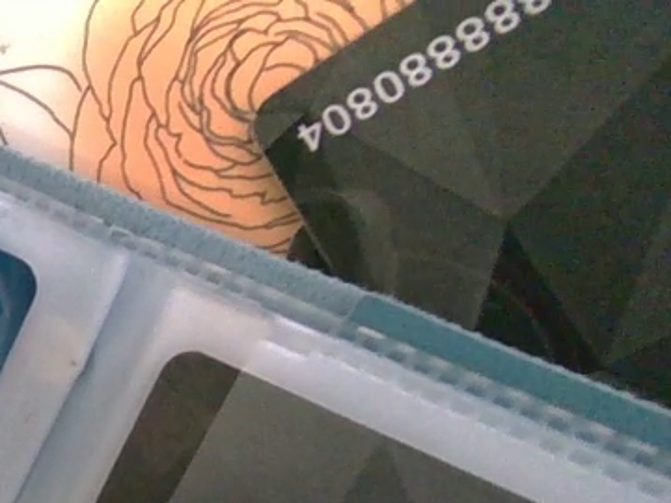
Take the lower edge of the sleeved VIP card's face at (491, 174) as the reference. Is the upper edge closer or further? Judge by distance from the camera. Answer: Further
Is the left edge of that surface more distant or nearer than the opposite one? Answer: Nearer
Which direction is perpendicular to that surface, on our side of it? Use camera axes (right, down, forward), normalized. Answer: x=0.14, y=-0.08, z=-0.99
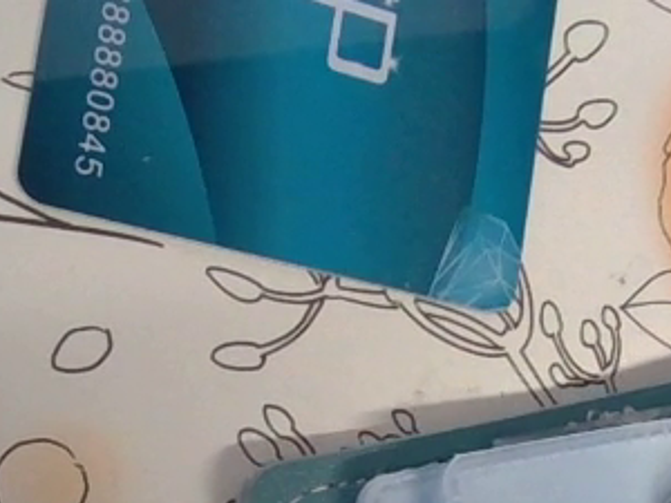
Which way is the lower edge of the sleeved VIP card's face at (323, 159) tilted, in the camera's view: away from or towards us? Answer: Towards us
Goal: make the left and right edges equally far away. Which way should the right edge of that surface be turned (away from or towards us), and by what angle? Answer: Turn it towards us by 18 degrees
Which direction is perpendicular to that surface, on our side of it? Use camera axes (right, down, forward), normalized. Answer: x=0.30, y=-0.27, z=-0.91
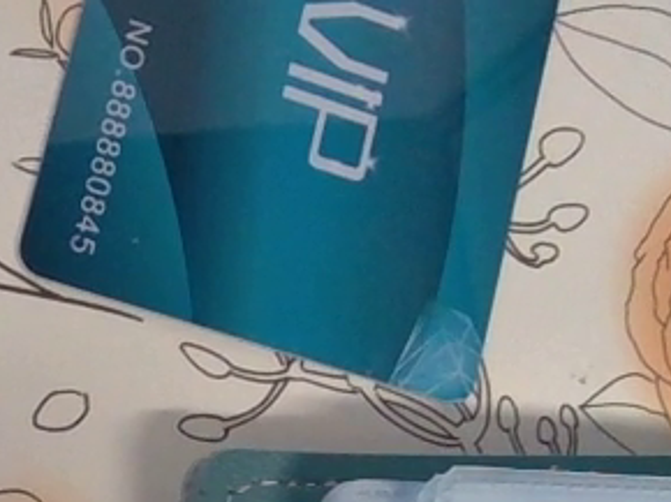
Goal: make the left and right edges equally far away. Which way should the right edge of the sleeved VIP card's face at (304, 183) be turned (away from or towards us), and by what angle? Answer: Turn it towards us by 24 degrees
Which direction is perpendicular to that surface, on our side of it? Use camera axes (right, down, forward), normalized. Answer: x=0.41, y=-0.31, z=-0.86
